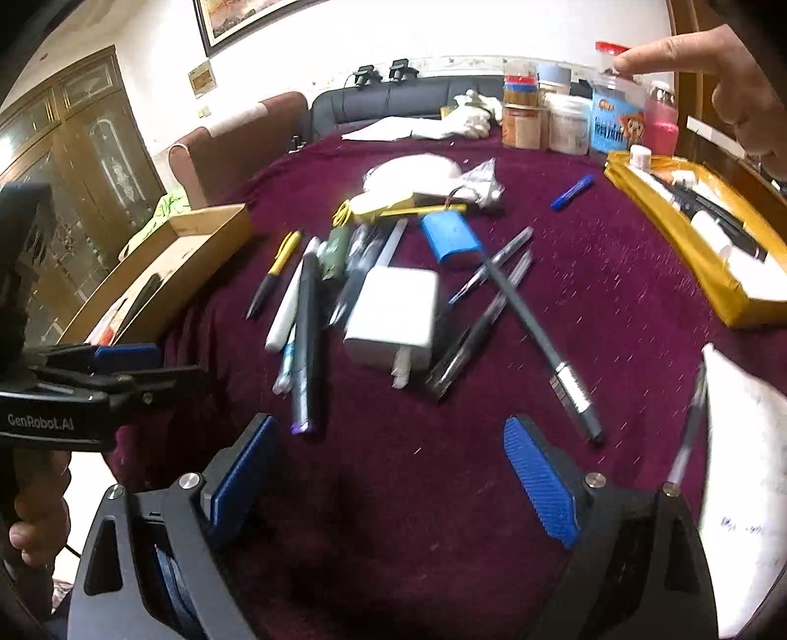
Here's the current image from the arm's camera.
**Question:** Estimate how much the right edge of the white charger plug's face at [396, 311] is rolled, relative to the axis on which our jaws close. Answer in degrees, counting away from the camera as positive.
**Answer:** -5

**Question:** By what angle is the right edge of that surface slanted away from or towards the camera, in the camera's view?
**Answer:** 5 degrees towards the camera

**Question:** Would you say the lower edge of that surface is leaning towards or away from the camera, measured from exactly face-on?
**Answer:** Towards the camera

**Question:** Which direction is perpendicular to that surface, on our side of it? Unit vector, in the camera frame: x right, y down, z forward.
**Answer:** (-0.08, -0.64, -0.76)

